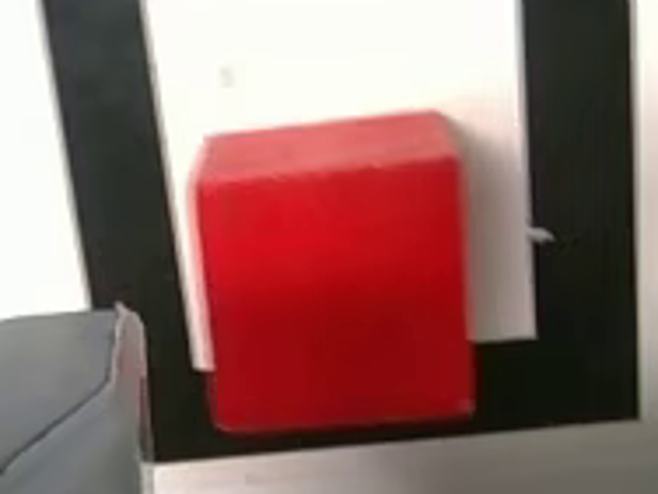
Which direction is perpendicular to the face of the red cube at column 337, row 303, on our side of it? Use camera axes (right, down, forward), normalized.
x=0.01, y=0.25, z=-0.97
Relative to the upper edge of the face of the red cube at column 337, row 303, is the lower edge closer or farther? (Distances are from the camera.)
farther
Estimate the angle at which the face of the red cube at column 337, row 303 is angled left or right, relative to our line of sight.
1° right
